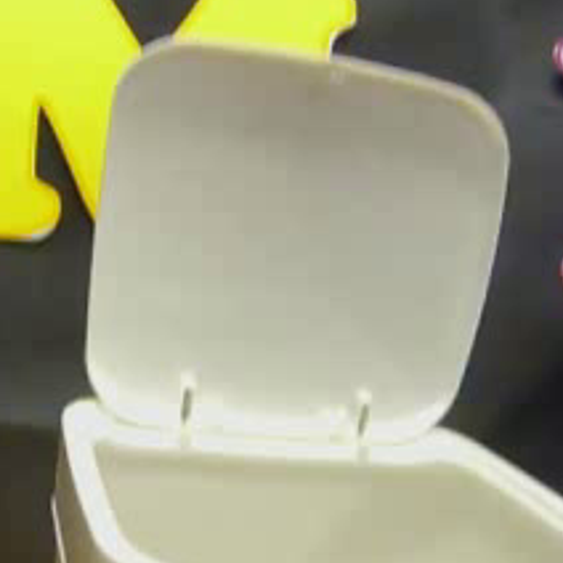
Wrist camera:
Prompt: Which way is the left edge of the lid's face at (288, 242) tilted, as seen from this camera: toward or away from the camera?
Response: Toward

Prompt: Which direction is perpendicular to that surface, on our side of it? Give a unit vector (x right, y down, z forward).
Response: x=0.30, y=0.11, z=-0.95

